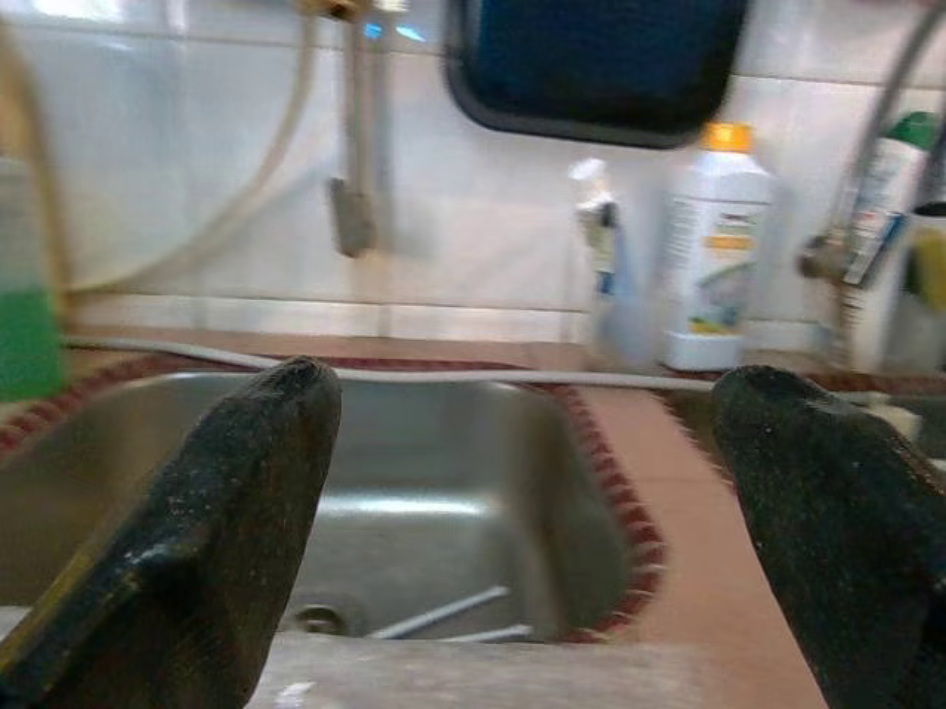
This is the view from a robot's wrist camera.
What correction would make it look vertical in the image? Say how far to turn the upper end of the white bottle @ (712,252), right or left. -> Turn it left by 8 degrees
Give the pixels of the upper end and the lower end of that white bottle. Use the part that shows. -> (730,123) and (695,372)
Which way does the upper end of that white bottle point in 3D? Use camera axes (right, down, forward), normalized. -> x=0.04, y=-0.97, z=-0.25
